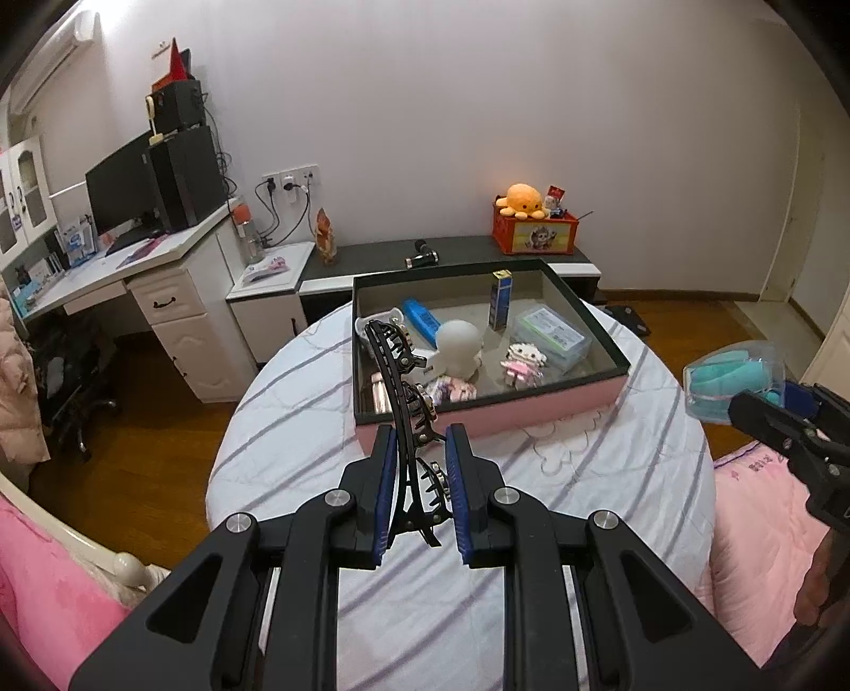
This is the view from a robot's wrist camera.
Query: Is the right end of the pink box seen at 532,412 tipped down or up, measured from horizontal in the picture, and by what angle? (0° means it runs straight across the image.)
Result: up by 12 degrees
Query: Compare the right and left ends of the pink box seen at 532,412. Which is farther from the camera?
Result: the right end
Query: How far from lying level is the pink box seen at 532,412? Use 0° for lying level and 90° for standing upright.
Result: 1 degree
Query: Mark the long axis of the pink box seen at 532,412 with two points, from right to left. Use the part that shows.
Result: 627,389 and 435,429
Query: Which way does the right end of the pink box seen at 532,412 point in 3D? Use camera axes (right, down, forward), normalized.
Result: [0.99, -0.12, 0.11]
